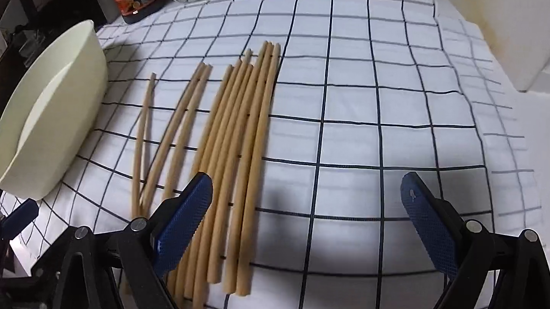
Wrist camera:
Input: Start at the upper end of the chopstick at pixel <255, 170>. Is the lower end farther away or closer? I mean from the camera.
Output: Closer.
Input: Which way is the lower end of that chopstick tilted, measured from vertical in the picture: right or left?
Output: Left.
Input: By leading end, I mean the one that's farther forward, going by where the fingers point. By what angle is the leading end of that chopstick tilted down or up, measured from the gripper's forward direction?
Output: 39° up.
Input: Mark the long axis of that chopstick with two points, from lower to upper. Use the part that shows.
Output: <241, 295> and <278, 44>
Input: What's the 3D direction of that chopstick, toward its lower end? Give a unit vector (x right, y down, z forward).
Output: x=-0.11, y=0.89, z=-0.43
